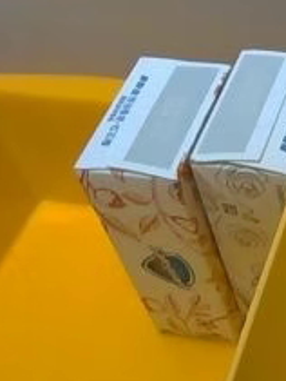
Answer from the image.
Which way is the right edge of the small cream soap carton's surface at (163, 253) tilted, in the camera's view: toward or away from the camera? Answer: toward
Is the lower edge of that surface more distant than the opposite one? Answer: yes
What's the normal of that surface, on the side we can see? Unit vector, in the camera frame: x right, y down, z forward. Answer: x=-0.34, y=0.71, z=-0.61
